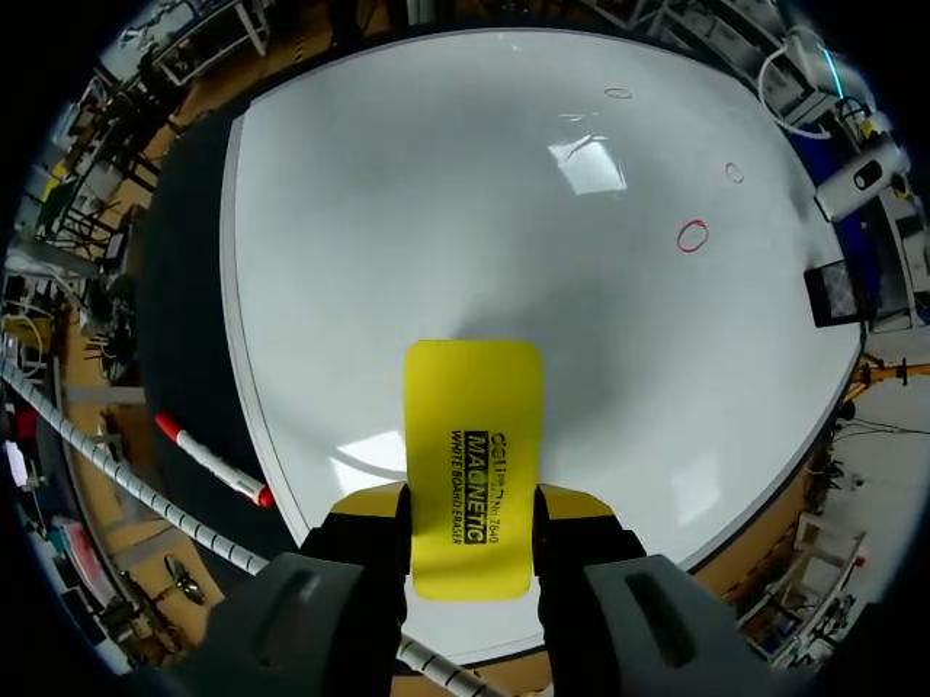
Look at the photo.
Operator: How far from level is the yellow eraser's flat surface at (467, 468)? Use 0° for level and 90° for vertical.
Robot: 3°
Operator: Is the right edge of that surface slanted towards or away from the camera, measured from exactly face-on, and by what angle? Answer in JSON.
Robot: {"direction": "towards", "degrees": 1}
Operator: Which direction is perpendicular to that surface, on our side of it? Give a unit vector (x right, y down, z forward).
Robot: (-0.03, -0.14, -0.99)
